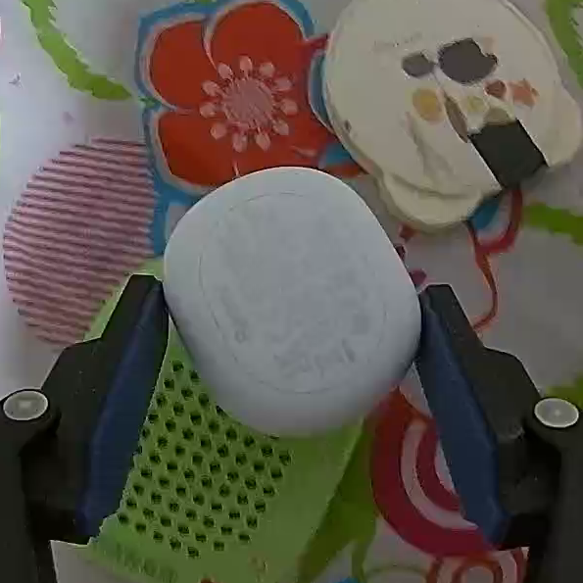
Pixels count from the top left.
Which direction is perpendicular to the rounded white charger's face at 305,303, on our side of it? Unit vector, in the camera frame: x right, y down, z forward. [-0.03, -0.21, -0.98]
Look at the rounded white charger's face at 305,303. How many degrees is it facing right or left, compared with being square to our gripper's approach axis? 4 deg left
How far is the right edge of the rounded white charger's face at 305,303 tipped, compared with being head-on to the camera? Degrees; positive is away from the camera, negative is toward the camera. -1
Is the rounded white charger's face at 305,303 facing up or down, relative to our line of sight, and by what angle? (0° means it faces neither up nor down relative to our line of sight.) 11 deg up
